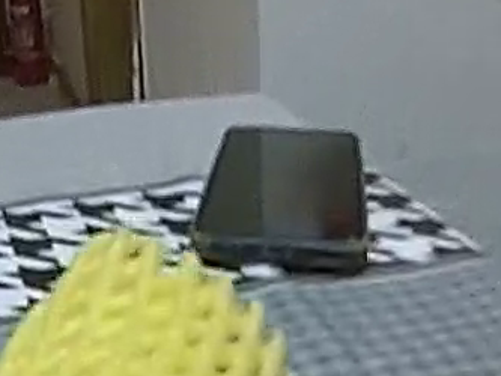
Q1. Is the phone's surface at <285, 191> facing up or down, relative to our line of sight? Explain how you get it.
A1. Normal (right, down, forward): x=-0.01, y=-0.93, z=-0.36
Result: up

